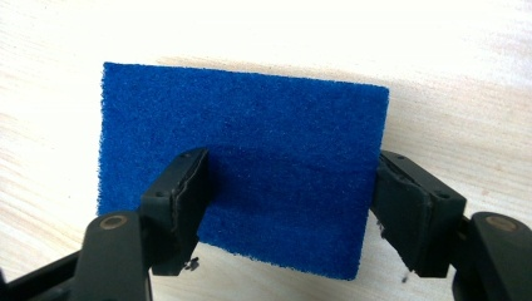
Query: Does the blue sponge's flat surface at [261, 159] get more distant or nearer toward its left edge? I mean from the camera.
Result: More distant.
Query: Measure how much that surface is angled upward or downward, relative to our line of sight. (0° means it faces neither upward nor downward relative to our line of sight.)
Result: 8 deg downward.
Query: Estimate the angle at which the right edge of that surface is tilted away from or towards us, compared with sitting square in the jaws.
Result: 13 deg towards us.
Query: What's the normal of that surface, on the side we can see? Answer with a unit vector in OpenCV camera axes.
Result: x=-0.22, y=0.10, z=-0.97
